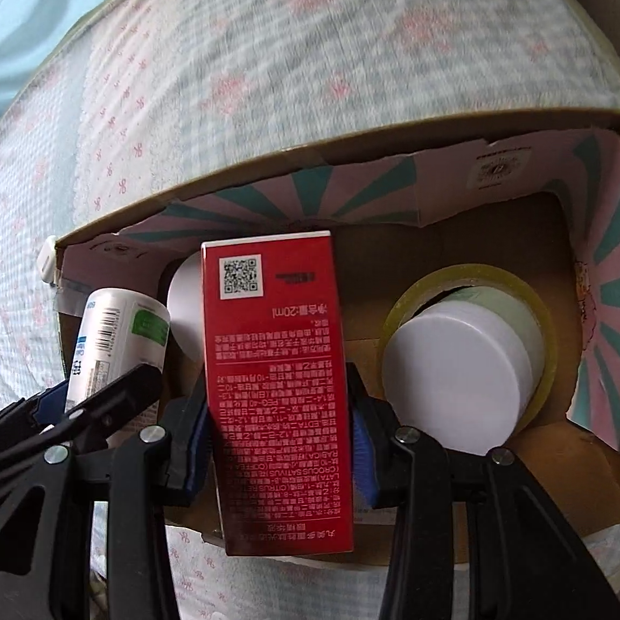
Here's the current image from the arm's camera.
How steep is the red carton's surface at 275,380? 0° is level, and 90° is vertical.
23°
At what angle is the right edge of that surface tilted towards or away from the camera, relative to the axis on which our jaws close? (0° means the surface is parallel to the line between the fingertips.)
3° towards
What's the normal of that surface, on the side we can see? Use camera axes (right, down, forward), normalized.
(0.05, -0.08, -1.00)
